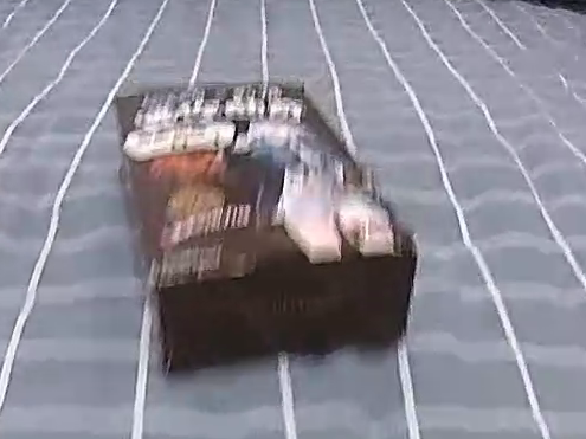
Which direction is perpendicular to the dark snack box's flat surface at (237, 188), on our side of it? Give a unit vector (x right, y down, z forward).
(0.07, -0.84, -0.54)
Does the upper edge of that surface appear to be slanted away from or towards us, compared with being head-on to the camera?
Away.
